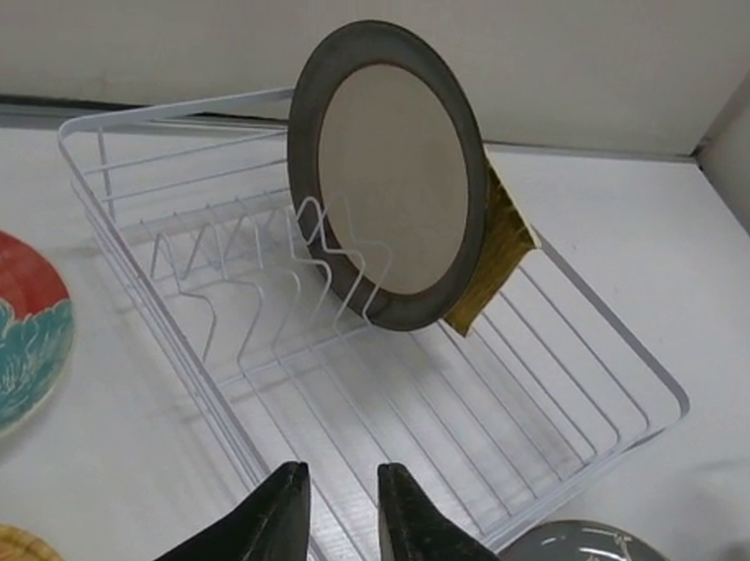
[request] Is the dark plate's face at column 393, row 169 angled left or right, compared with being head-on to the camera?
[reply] left
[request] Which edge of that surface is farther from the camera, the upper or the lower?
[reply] the lower edge
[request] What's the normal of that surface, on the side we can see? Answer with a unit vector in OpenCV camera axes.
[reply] x=-0.75, y=0.30, z=-0.59
